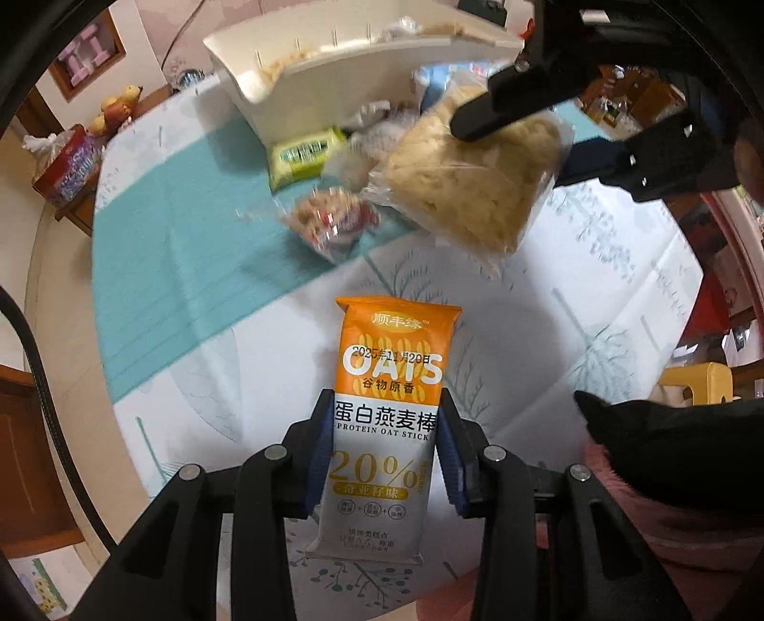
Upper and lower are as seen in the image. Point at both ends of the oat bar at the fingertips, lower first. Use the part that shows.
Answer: (367, 567) and (394, 297)
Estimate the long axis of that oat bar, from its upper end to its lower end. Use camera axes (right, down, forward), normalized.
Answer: x=-0.09, y=0.97, z=-0.22
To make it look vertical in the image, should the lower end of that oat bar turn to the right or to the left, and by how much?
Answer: Turn it to the right by 6°.
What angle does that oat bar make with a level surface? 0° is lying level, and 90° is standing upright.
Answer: 5°.
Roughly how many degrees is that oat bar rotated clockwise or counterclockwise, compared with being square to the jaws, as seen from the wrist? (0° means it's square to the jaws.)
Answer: Clockwise by 6°.
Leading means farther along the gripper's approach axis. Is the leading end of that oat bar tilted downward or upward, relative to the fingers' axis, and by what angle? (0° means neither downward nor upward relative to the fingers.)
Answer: Upward by 65°.
